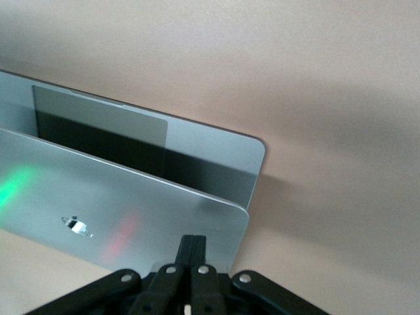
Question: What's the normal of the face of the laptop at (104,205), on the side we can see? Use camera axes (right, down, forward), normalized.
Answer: (-0.24, 0.43, -0.87)

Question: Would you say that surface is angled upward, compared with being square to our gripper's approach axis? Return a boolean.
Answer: False

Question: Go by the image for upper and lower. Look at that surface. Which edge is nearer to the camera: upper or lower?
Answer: The upper edge.

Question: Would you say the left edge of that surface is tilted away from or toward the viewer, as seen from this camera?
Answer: Away from the viewer.

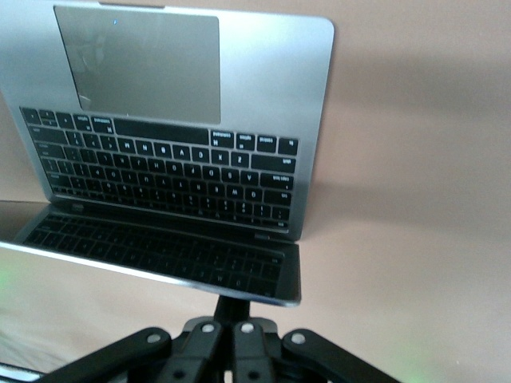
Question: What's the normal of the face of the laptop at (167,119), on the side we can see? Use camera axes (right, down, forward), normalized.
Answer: (-0.19, 0.53, -0.83)

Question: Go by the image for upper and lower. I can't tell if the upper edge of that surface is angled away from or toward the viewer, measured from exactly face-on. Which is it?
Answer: Toward the viewer.

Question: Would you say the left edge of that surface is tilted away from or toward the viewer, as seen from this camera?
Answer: Away from the viewer.

